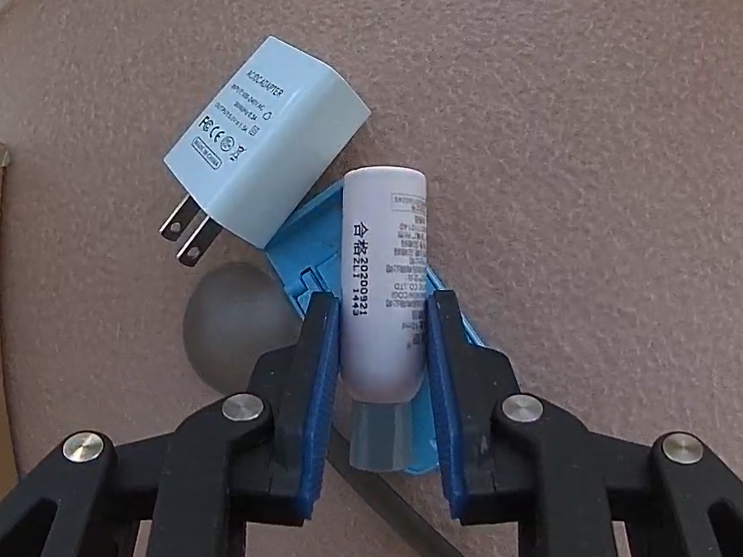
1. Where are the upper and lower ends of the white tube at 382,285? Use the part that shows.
382,166 and 383,403
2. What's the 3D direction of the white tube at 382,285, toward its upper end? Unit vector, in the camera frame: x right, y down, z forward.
(0.00, -1.00, -0.01)
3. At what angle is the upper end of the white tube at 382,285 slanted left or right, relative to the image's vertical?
0 deg
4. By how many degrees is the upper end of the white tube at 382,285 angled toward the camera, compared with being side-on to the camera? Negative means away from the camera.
2
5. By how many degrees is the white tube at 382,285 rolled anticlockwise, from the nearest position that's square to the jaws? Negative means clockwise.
0
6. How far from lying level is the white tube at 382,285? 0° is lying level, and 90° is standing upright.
3 deg
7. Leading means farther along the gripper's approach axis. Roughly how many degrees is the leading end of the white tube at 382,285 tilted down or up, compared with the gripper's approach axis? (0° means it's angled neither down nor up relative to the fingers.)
up by 64 deg
